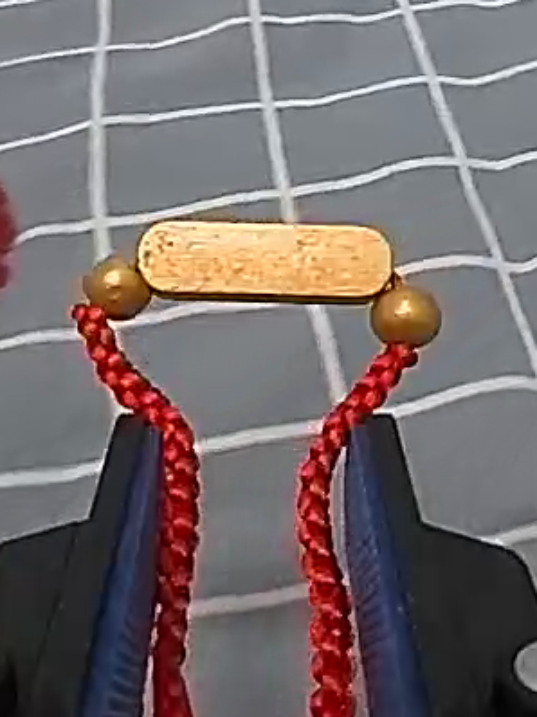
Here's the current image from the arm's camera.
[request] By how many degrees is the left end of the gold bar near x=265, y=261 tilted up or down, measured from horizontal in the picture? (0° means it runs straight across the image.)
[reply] 1° up.
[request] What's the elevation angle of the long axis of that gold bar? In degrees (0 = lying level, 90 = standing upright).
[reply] 3°.
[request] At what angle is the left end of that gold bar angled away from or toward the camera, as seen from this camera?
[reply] 2° toward the camera.
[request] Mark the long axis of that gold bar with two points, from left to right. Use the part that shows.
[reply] x=137, y=258 and x=393, y=263
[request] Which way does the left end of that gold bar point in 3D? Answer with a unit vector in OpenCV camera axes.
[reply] [-1.00, -0.02, -0.03]
